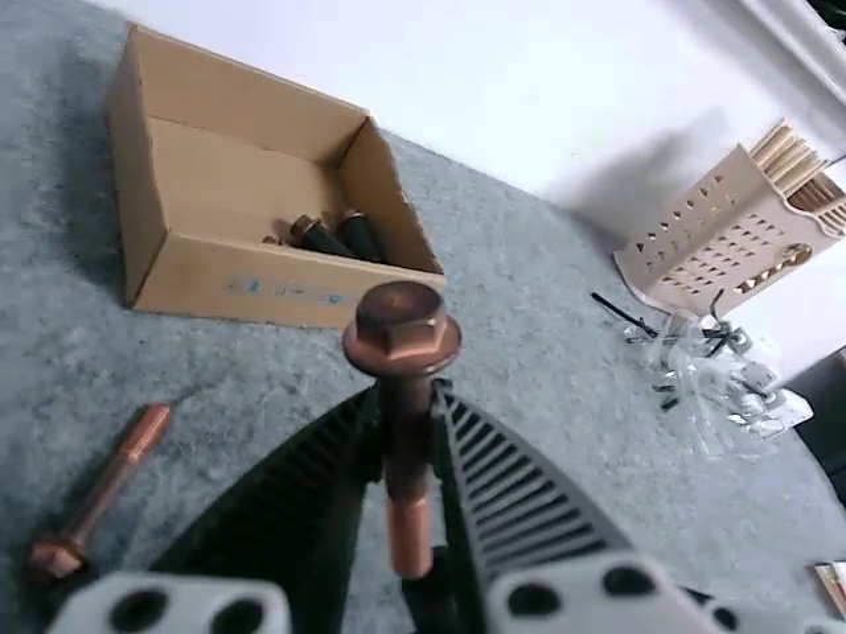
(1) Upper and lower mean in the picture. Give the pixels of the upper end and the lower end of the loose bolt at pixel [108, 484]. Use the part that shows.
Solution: [166, 401] and [43, 579]
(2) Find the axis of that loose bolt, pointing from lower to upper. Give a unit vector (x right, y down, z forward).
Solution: x=0.10, y=-0.54, z=0.84
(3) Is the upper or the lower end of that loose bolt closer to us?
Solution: The lower end
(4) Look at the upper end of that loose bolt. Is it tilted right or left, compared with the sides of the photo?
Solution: Right
